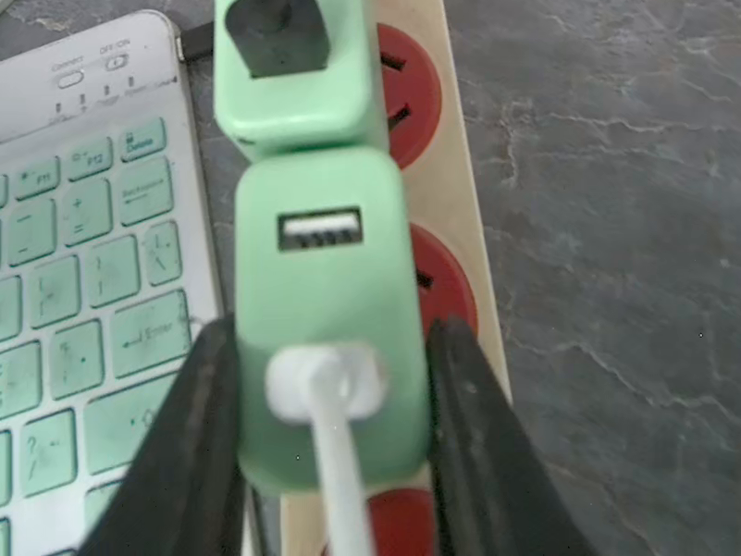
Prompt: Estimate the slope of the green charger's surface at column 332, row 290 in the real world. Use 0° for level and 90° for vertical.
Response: 5°

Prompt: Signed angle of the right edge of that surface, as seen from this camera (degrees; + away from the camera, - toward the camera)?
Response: -5

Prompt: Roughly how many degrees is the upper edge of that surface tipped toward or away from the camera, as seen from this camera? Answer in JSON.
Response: {"direction": "away", "degrees": 5}

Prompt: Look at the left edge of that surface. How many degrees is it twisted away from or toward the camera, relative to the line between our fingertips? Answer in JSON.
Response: {"direction": "away", "degrees": 5}

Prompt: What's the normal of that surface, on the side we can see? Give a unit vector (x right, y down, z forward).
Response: [-0.04, -0.11, -0.99]

